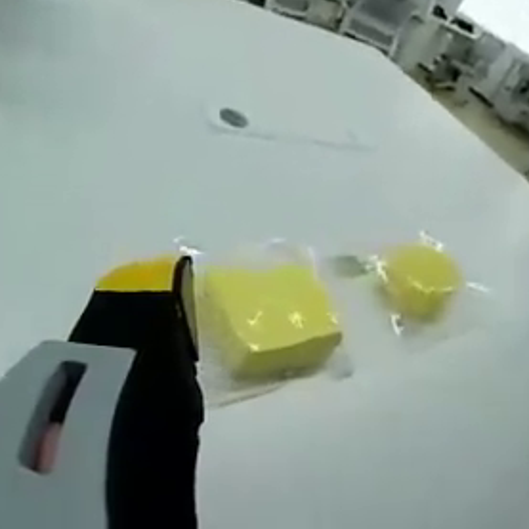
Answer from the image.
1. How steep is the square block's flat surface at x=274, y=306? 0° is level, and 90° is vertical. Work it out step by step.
Normal (right, down, forward): x=0.34, y=-0.61, z=-0.71
Up: x=0.34, y=-0.61, z=-0.71
Result: 0 deg
